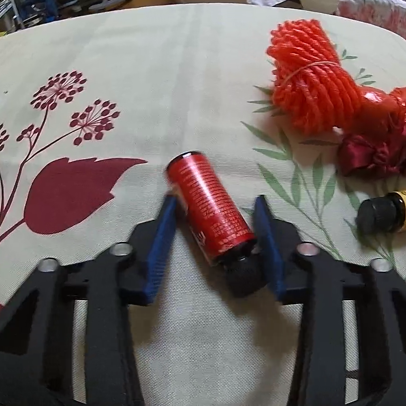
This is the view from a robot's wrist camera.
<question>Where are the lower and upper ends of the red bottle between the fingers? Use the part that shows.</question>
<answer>(256, 290) and (179, 155)</answer>
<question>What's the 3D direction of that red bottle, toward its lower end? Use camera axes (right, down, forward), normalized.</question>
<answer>[0.44, 0.83, -0.34]</answer>
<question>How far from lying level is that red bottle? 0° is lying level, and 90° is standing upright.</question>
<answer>2 degrees</answer>
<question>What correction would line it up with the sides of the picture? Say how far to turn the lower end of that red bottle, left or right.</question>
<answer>turn it 29 degrees left</answer>
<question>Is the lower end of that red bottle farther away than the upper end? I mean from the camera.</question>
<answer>no</answer>
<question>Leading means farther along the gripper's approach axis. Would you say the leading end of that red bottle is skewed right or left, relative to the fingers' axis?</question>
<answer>left</answer>
